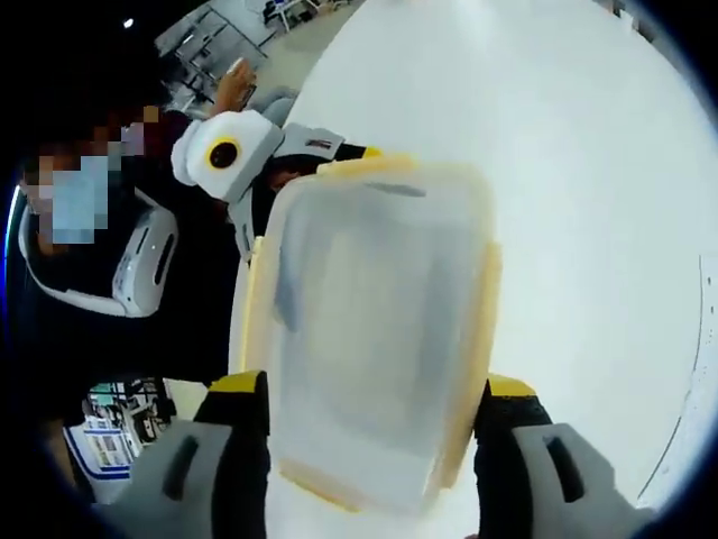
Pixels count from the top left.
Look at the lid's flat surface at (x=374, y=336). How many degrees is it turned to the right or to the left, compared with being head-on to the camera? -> 22° left.
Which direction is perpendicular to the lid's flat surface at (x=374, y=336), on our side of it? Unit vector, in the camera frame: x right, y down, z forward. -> [-0.44, -0.20, -0.88]
